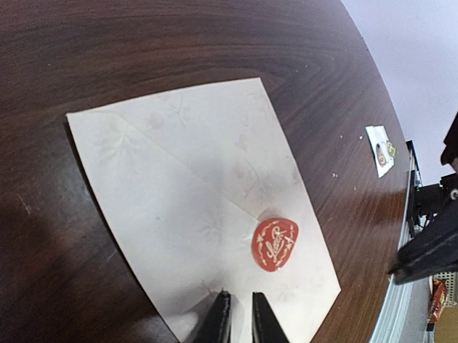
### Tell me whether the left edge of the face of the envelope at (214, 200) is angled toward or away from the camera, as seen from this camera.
Toward.

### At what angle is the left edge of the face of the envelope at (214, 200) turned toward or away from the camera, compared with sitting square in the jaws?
42° toward.

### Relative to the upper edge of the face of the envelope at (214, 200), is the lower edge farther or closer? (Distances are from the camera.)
Closer.

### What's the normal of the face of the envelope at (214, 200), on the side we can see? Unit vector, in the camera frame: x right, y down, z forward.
(0.63, -0.22, -0.75)

